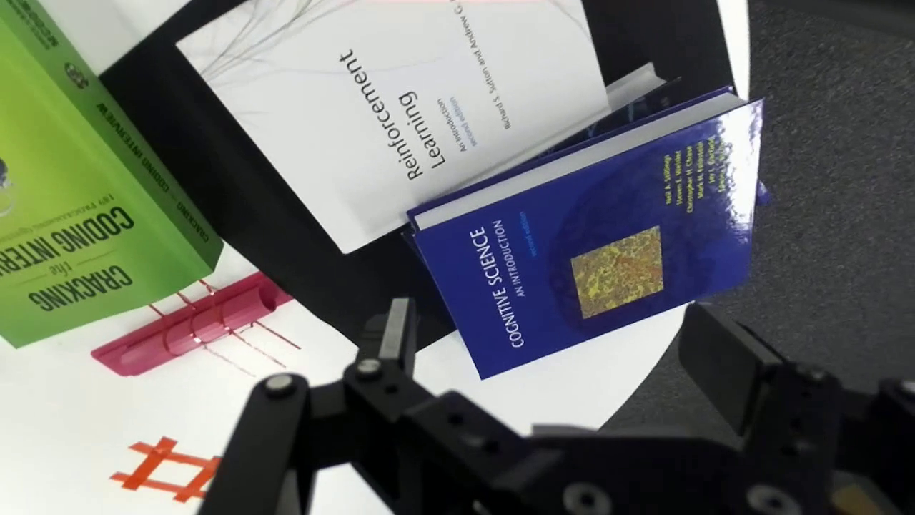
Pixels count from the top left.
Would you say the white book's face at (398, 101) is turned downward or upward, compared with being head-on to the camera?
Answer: Downward
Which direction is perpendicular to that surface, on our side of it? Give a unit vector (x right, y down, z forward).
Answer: [0.19, 0.57, -0.80]
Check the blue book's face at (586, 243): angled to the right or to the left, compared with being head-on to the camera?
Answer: To the right
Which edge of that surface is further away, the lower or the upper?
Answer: The lower edge
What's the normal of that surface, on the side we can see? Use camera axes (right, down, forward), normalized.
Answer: [0.20, 0.58, -0.79]
